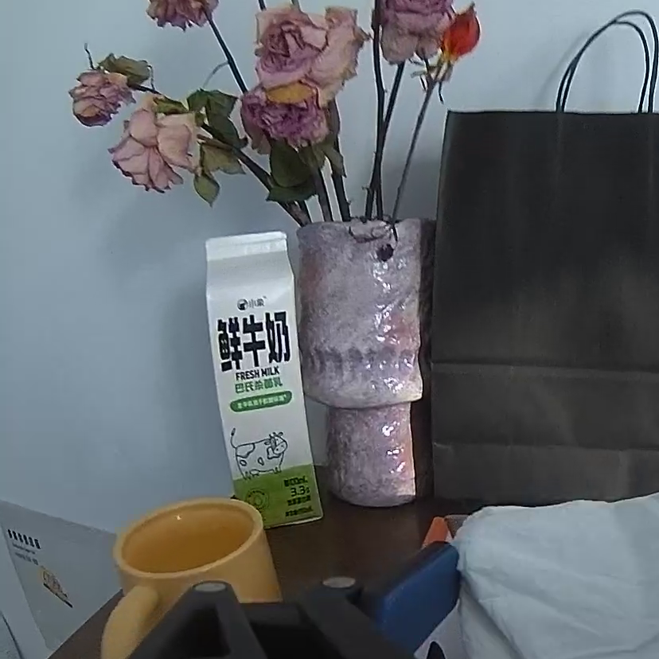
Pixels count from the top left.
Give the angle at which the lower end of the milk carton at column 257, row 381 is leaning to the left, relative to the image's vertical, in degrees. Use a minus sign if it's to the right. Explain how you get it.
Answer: Ends: lower column 283, row 526; upper column 245, row 233
Result: -7
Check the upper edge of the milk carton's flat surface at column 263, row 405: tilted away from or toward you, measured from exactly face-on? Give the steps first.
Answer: Normal (right, down, forward): x=0.18, y=0.10, z=-0.98
Result: Toward
